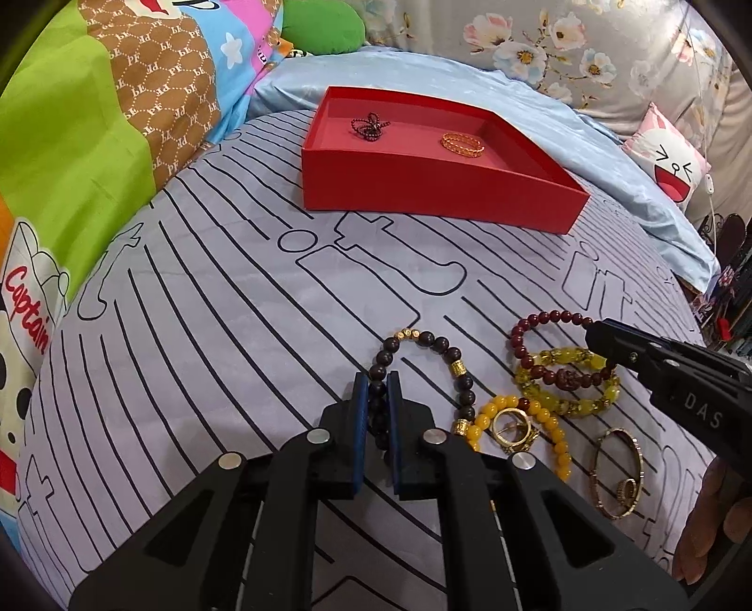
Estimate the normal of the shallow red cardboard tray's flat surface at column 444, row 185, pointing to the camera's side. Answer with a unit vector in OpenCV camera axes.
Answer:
[0.07, 0.83, -0.56]
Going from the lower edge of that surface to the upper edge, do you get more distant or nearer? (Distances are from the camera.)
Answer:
nearer
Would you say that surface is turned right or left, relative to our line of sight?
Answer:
right
